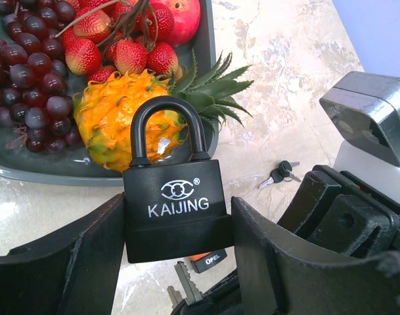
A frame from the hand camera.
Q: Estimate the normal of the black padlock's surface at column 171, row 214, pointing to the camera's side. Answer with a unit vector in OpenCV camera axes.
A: (0.13, -0.17, -0.98)
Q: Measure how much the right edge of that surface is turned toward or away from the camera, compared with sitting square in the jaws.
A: Away by 5°
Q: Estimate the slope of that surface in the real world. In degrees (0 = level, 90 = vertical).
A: 17°
